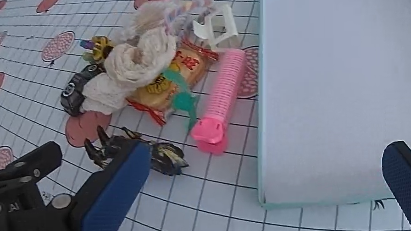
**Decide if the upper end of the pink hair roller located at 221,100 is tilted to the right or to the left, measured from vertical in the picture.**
to the right

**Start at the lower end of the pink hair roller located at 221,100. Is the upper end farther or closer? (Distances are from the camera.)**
farther

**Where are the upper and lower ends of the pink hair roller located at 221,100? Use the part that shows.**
238,48 and 205,151

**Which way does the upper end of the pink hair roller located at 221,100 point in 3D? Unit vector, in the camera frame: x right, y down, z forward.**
[0.30, -0.86, 0.40]

